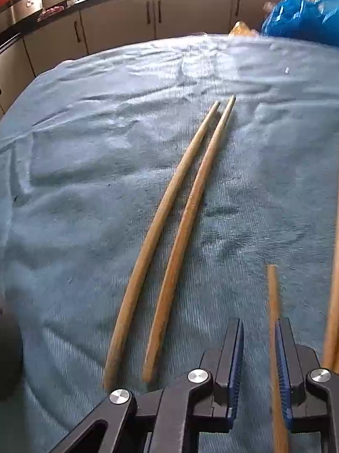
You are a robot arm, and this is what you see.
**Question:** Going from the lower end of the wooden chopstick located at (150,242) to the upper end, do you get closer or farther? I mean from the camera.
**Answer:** farther

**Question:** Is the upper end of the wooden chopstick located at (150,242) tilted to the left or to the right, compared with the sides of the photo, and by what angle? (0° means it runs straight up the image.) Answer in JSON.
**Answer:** {"direction": "right", "degrees": 21}

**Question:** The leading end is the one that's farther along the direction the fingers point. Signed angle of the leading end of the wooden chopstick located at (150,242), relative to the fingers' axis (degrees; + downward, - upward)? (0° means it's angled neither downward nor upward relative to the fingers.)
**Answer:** -49

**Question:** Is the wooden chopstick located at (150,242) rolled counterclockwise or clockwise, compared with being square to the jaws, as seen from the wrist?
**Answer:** CW

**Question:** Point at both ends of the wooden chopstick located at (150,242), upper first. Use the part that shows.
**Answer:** (219,101) and (106,392)

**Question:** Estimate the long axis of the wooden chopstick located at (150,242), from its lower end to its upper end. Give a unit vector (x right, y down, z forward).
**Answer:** (0.33, -0.83, 0.45)

